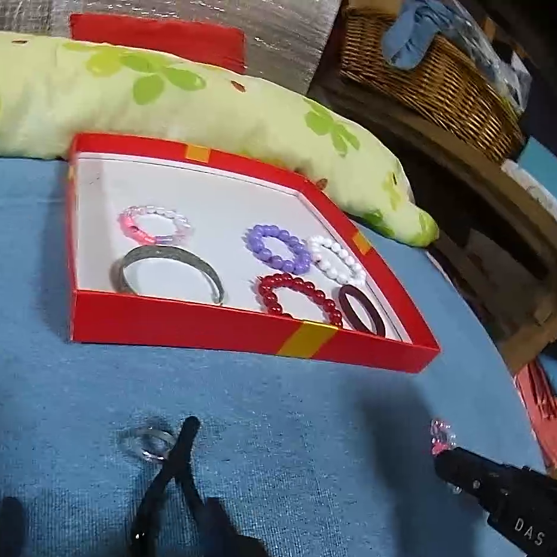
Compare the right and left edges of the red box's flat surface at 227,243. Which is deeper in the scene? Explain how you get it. Normal (right, down, forward): (0.43, -0.76, -0.49)
Result: Right
